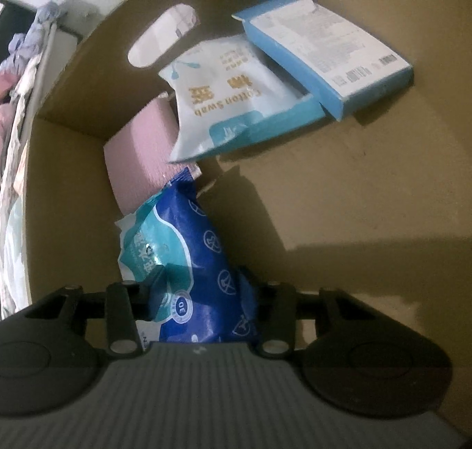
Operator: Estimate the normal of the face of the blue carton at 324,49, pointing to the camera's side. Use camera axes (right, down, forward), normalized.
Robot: x=-0.19, y=-0.29, z=-0.94
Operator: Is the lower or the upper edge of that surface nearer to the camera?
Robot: Lower.
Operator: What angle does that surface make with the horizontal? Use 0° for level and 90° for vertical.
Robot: 20 degrees.
